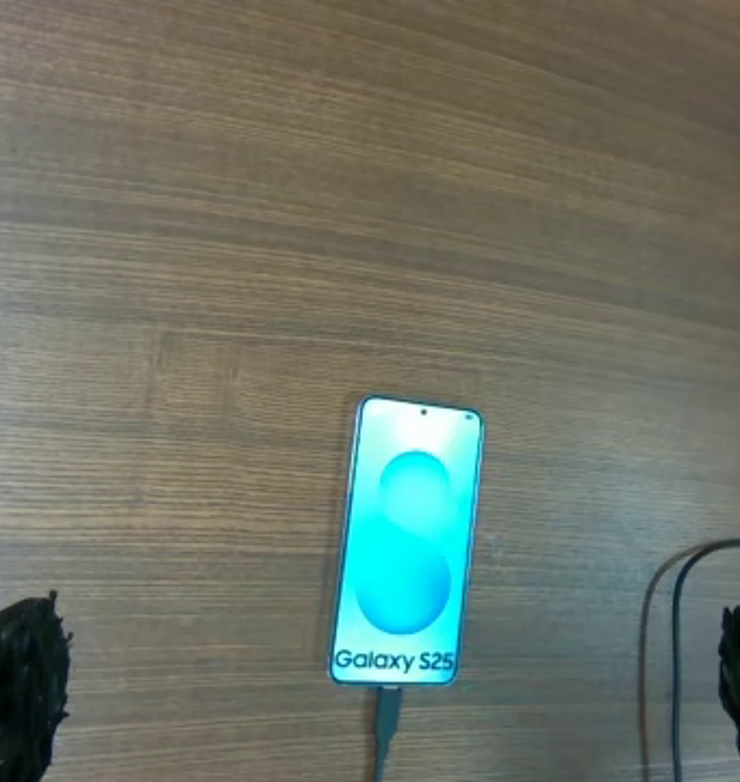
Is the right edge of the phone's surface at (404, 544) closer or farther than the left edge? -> Farther
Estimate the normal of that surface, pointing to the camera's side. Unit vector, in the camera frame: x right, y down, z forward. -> x=0.25, y=-0.07, z=-0.97
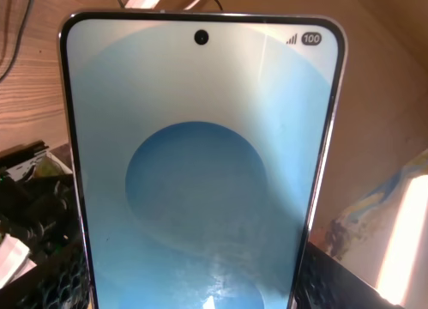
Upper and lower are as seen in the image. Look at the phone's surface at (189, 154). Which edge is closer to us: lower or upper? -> Upper
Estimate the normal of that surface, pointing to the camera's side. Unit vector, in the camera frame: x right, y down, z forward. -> x=0.04, y=0.34, z=-0.94
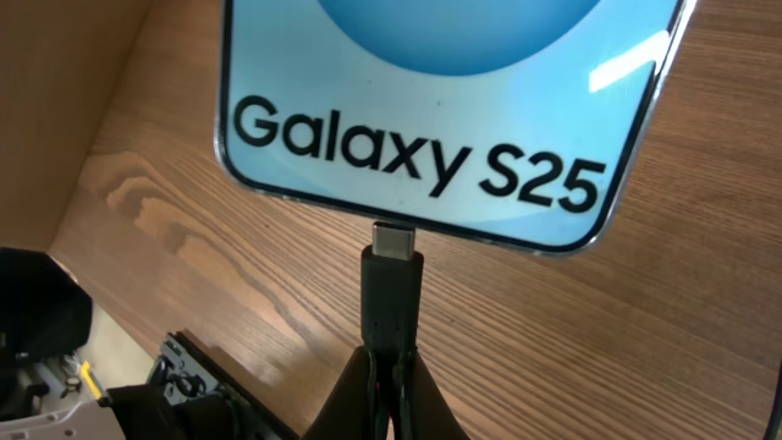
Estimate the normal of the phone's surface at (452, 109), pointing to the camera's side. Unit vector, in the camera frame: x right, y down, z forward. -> x=-0.11, y=0.23, z=-0.97
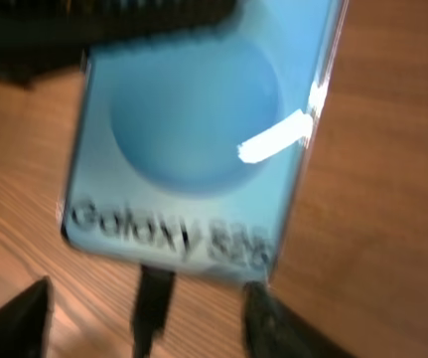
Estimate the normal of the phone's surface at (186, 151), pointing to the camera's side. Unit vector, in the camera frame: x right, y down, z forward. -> x=0.10, y=0.01, z=-0.99
